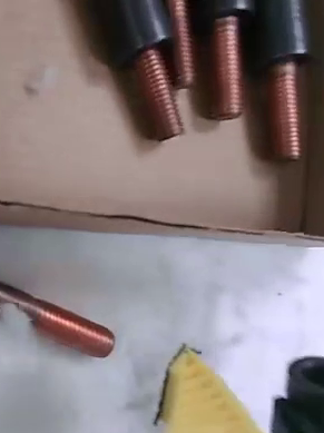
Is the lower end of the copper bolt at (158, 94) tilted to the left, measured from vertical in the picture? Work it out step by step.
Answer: Ends: lower (172, 137); upper (143, 50)
Result: No
